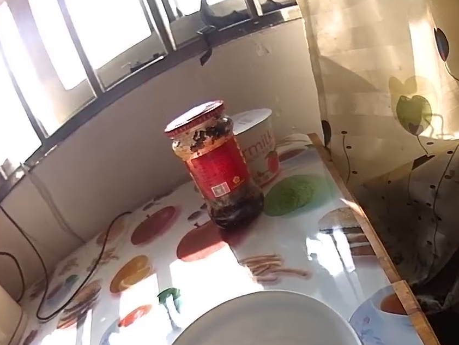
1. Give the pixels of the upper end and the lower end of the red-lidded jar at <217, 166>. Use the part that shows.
<189, 110> and <247, 223>
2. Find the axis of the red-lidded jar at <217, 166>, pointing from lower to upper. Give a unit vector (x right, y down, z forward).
[-0.44, -0.84, -0.31]
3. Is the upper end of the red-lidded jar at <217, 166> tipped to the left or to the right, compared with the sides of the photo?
To the left
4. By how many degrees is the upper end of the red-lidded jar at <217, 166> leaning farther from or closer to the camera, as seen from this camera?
Closer to the camera by 17 degrees
